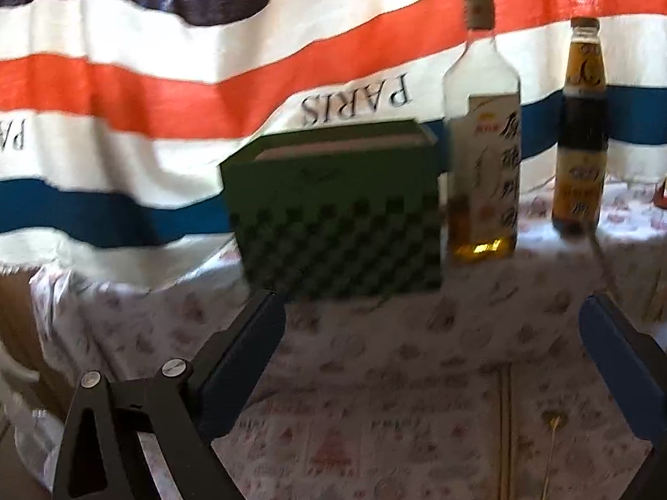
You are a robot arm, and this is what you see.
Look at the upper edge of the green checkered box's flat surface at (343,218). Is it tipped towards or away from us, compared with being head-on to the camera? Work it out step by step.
Normal (right, down, forward): x=-0.09, y=0.49, z=-0.87
Result: Towards us.
